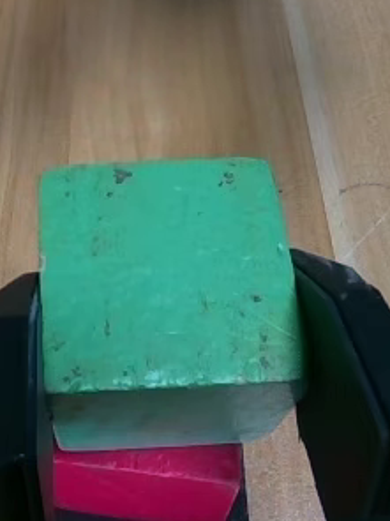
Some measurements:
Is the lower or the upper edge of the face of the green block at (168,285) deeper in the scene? upper
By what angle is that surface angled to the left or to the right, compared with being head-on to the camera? right by 5 degrees
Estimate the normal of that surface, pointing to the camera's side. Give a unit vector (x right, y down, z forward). (0.10, -0.46, -0.88)
